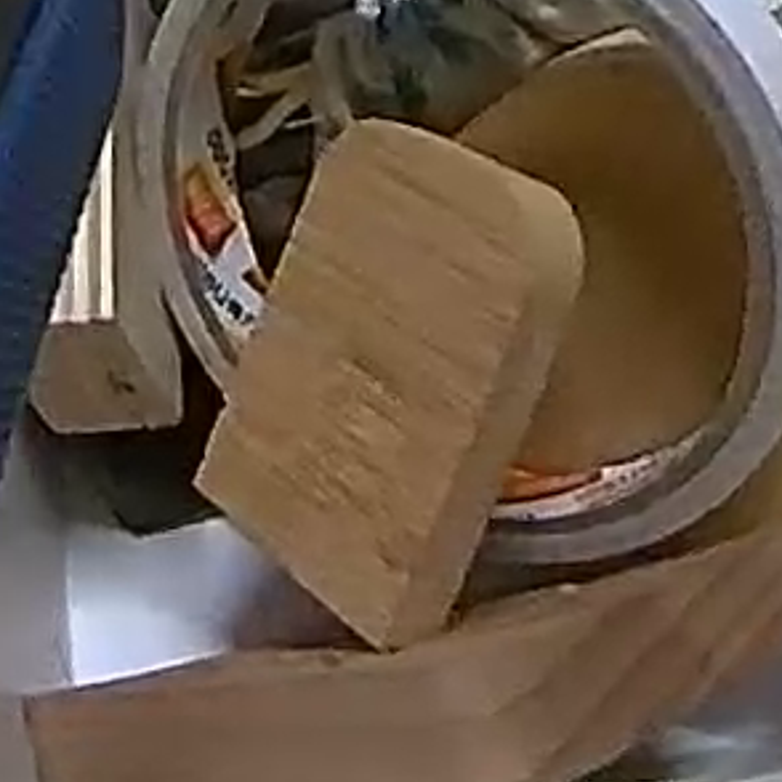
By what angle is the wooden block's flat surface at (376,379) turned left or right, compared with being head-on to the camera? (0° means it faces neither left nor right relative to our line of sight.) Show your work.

Normal (right, down, forward): x=-0.70, y=-0.12, z=-0.71
Result: Left by 45 degrees

